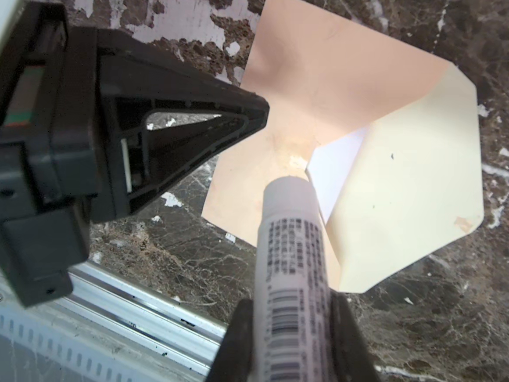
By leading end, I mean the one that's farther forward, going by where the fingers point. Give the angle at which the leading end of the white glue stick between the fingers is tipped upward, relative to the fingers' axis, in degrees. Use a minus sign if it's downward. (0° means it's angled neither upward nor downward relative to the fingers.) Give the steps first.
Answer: Ends: upper (x=291, y=176); lower (x=291, y=381)
Axis, lower to upper (right, down, forward): x=0.09, y=-0.73, z=0.67
Fingers: x=0.08, y=-0.63, z=0.77
Result: 8
